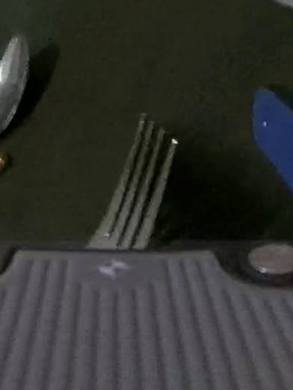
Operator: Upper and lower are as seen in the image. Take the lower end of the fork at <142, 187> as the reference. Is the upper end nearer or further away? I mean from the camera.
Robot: Further away
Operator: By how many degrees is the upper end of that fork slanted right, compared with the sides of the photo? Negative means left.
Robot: 16
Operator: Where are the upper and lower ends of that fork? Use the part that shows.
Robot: <161, 118> and <122, 256>
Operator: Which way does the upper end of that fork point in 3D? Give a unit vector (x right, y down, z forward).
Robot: x=0.23, y=-0.86, z=0.45
